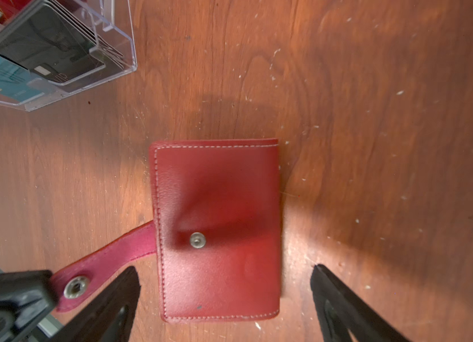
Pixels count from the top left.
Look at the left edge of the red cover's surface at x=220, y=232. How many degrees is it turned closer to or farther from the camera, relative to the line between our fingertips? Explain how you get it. Normal (right, down, forward): [0.09, 0.15, -0.98]
Line between the fingertips: [1.00, 0.00, 0.07]
Result: closer to the camera by 1°
